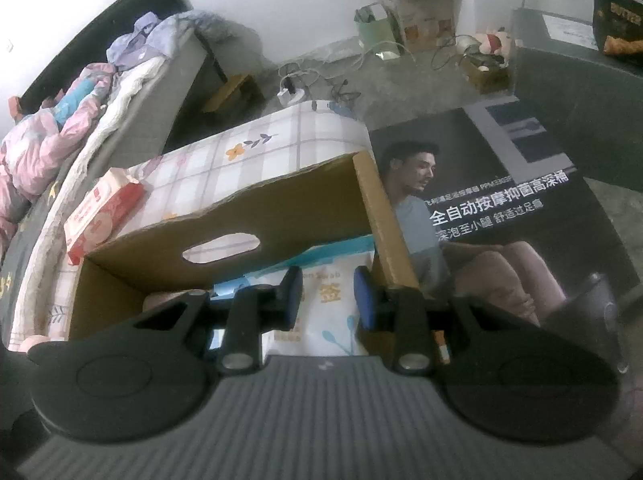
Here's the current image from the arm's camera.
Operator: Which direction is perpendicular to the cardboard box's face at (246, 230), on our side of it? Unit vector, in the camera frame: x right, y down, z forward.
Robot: x=0.10, y=0.79, z=-0.60
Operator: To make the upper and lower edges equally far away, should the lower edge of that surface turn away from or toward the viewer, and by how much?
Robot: Turn it 51° toward the viewer
